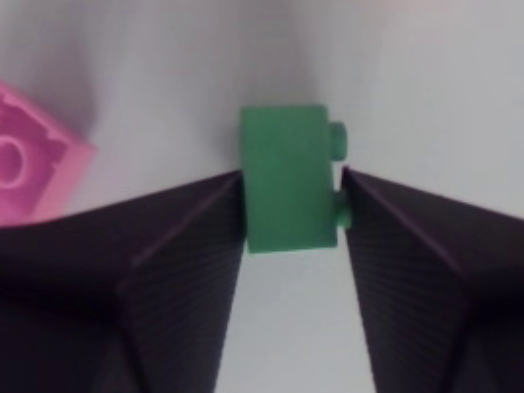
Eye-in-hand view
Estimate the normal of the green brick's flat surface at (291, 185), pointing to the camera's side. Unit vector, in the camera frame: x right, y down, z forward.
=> (-0.04, -0.11, -0.99)
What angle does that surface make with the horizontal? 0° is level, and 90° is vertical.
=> 11 degrees
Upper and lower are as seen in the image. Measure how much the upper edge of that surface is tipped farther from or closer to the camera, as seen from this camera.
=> Farther by 8 degrees
